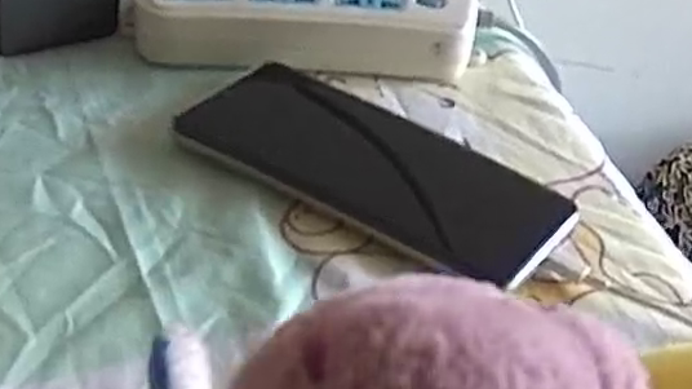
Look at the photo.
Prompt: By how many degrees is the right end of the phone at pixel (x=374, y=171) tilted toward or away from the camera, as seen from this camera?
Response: 22° toward.

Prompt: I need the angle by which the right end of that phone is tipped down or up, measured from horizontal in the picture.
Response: 26° down.

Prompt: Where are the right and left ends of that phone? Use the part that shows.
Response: (x=554, y=266) and (x=190, y=85)

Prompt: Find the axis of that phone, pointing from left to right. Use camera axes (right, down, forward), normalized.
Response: x=0.82, y=0.43, z=-0.38

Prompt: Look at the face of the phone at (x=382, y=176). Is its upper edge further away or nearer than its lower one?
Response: Further away.

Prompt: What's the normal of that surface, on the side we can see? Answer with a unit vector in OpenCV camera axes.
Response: x=0.12, y=-0.77, z=-0.62

